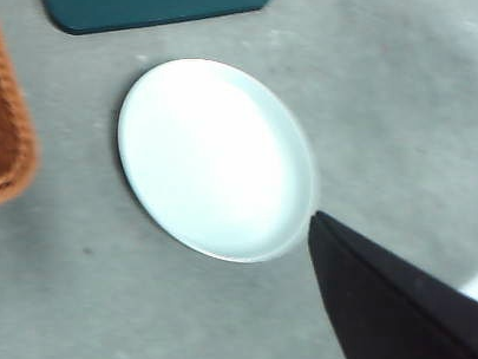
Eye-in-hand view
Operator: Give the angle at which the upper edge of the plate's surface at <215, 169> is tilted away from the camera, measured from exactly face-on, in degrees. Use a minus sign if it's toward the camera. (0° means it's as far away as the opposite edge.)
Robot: 25
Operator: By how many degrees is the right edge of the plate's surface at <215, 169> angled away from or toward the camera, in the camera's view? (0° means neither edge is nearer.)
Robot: 31 deg away
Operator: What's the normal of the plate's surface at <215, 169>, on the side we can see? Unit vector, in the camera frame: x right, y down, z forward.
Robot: x=0.51, y=-0.35, z=-0.78
